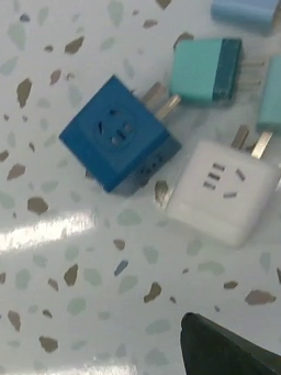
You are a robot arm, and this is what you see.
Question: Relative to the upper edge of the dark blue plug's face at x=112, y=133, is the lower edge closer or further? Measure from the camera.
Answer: Closer.

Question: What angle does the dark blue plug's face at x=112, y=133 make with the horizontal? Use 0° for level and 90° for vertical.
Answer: 0 degrees.

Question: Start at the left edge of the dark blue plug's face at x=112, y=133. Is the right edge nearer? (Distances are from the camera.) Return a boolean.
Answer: True

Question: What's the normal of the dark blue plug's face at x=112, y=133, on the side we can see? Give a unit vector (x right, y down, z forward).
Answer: (-0.24, -0.07, -0.97)

